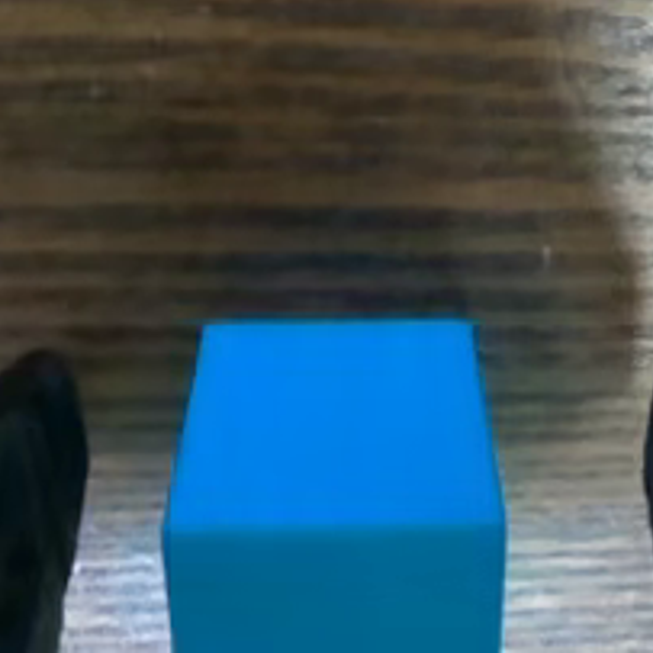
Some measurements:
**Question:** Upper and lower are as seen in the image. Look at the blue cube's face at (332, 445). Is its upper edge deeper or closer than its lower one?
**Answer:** Deeper

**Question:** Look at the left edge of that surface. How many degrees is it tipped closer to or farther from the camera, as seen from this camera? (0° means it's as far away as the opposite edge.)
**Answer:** Farther by 3°

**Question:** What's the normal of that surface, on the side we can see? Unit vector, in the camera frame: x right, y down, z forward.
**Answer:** x=-0.04, y=-0.78, z=-0.63

